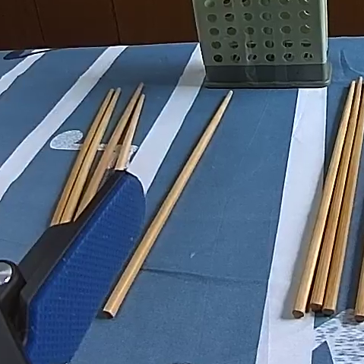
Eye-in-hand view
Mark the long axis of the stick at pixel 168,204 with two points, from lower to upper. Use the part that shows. 107,317 and 232,91
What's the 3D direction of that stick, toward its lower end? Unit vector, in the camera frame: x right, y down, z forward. x=-0.37, y=0.64, z=-0.67
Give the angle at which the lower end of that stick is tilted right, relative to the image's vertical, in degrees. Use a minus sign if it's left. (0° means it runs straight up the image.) -29
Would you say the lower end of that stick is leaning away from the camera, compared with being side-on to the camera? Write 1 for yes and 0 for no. 0
